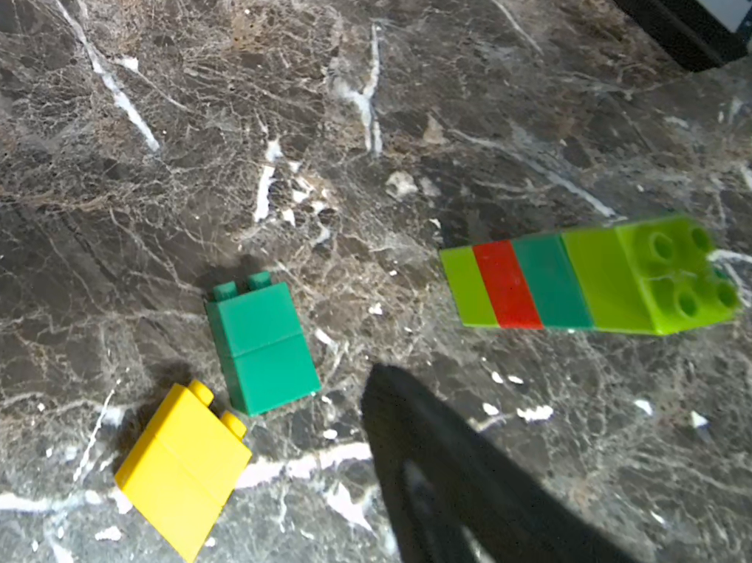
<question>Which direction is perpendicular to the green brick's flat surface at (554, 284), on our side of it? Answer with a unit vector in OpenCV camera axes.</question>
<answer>x=-0.76, y=0.21, z=-0.61</answer>
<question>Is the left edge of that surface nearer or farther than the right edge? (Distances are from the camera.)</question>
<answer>farther</answer>
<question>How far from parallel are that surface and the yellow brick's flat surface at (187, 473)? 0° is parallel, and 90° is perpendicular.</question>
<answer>89 degrees</answer>
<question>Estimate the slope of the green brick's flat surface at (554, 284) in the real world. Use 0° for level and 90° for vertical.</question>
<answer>88 degrees</answer>
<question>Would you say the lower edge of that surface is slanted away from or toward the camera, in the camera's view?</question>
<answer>away from the camera</answer>
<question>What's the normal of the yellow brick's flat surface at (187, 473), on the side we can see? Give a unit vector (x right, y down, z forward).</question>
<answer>x=0.59, y=-0.10, z=-0.80</answer>
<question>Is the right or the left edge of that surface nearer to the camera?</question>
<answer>the left edge</answer>
